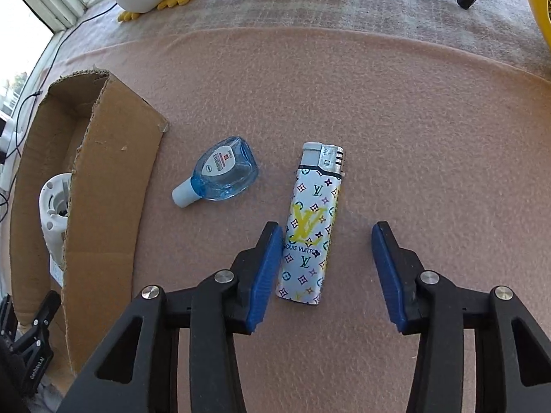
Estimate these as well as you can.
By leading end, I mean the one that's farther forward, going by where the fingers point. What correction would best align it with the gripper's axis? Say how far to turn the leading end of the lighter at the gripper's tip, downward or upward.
Turn it 62° downward.
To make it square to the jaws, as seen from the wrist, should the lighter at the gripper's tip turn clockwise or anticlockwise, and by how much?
Turn it 10° anticlockwise.
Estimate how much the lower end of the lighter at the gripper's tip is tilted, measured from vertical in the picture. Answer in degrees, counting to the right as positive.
-9
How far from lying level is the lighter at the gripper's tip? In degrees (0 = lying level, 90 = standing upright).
4°.
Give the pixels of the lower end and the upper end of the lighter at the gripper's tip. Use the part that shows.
297,303 and 324,143
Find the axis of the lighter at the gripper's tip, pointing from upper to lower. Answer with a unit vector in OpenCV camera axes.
x=-0.18, y=0.98, z=-0.02
